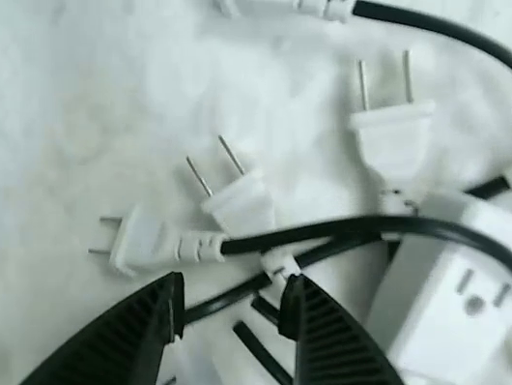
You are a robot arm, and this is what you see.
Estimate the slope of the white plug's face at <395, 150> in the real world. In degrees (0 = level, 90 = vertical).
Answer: 5 degrees
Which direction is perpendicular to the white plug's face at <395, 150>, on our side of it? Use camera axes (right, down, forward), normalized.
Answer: (-0.15, 0.11, -0.98)
